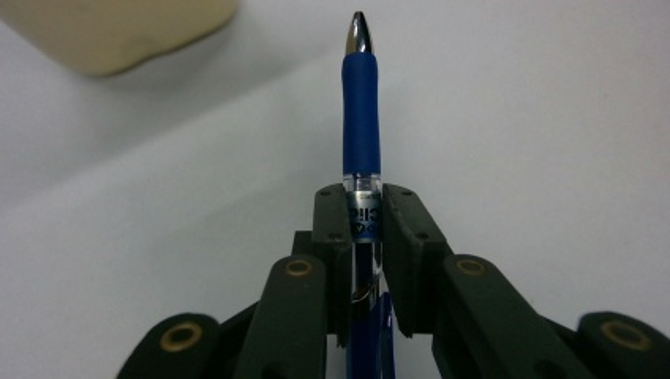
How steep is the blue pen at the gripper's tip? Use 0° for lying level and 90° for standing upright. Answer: 9 degrees
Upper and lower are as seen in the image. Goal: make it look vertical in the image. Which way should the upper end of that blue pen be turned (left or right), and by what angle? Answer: turn it 2 degrees right
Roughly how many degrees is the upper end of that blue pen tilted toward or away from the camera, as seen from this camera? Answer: 8 degrees away from the camera
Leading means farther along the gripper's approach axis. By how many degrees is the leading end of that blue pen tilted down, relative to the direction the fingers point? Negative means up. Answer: -65
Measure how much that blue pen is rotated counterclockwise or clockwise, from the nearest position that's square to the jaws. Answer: 2 degrees counterclockwise
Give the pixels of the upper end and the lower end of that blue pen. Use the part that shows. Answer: 356,12 and 370,378
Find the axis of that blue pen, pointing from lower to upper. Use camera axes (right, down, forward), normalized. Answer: [-0.03, -0.99, 0.12]
